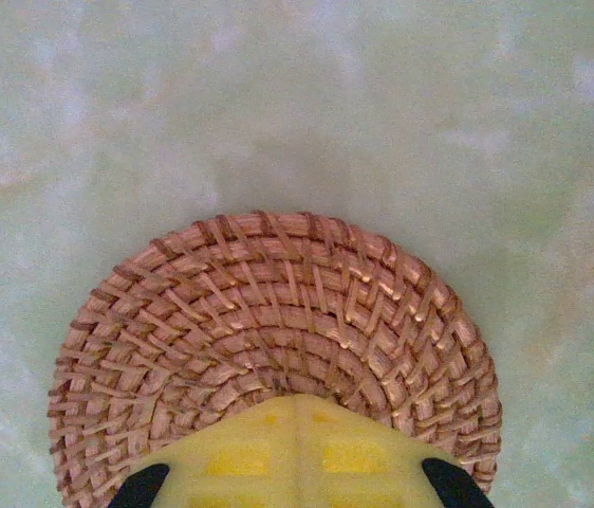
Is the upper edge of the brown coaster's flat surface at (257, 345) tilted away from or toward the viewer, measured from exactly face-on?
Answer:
toward
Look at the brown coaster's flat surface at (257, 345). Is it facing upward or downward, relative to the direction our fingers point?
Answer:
up
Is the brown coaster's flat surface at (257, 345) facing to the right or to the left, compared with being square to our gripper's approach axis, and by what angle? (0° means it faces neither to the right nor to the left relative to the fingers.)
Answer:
left by 2 deg
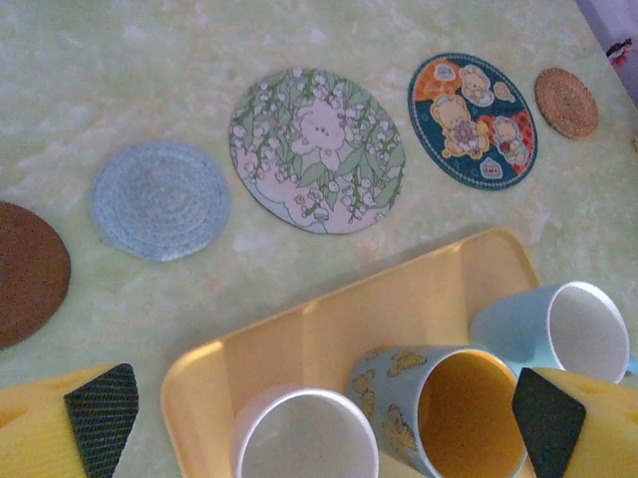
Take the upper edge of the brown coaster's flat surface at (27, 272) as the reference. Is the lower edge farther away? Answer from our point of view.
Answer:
no
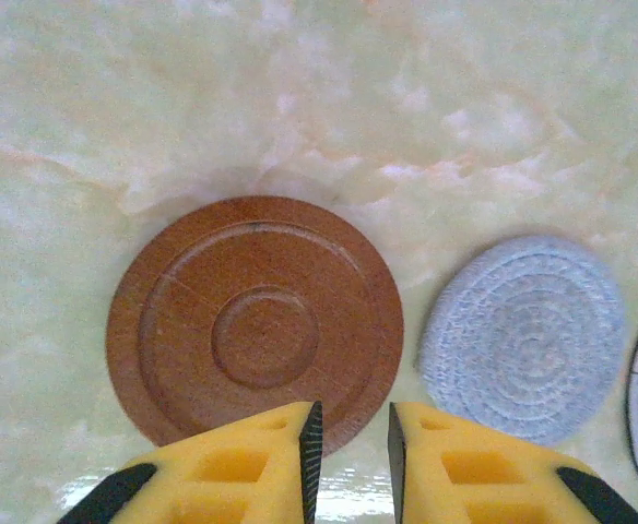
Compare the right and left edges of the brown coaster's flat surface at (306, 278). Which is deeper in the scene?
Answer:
right
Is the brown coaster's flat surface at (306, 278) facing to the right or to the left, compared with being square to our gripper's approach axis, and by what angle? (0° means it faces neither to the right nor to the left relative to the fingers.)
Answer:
right by 17 deg
